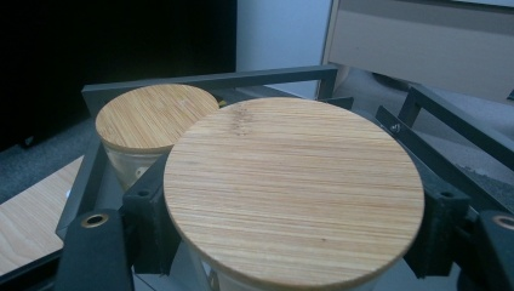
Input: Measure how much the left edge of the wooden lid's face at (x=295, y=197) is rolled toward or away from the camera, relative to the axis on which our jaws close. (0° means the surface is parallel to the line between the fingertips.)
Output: 0 degrees.
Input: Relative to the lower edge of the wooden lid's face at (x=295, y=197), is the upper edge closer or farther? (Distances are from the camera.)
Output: Farther.
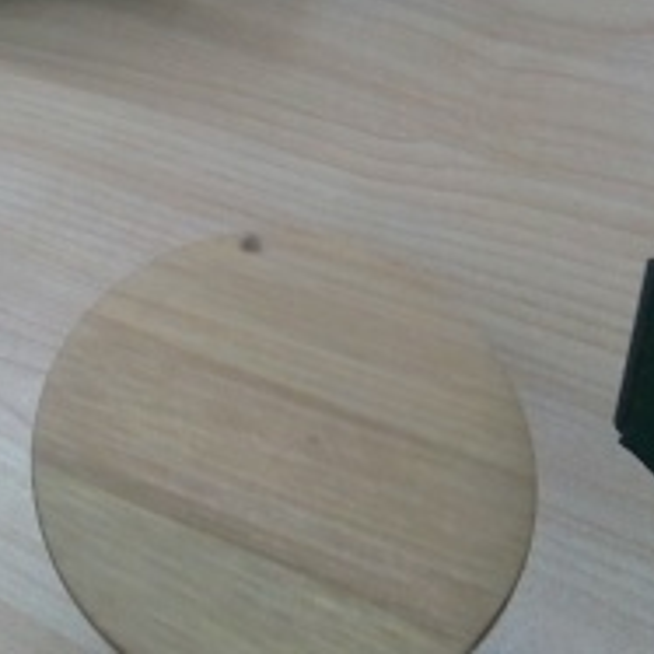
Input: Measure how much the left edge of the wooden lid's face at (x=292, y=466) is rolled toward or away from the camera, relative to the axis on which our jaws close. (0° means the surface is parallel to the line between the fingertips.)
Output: Away from the camera by 2 degrees.
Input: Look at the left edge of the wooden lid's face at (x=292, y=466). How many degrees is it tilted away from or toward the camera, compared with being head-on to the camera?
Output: Toward the camera by 5 degrees.
